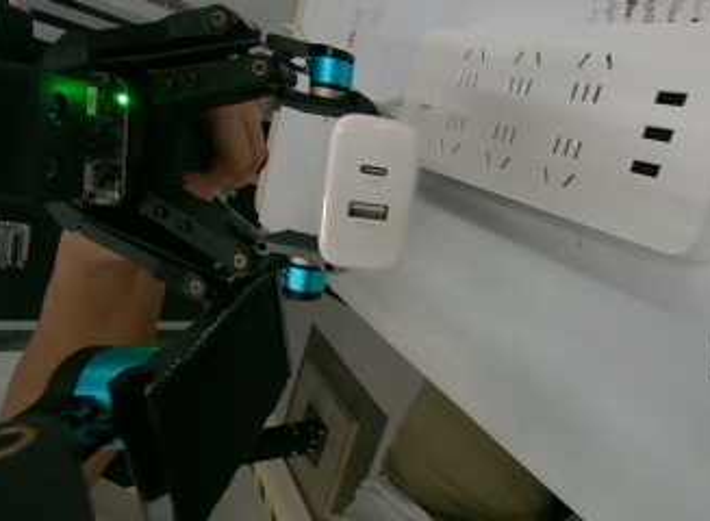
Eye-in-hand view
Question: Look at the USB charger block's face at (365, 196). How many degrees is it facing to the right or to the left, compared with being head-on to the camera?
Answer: 2° right

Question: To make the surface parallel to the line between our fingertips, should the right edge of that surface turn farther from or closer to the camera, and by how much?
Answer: Turn it 12° closer to the camera

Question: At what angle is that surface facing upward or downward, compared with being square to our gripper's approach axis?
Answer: 4° up

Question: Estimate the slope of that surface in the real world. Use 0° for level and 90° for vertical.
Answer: 63°

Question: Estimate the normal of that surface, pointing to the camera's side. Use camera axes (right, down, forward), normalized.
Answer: (0.02, 0.24, -0.97)

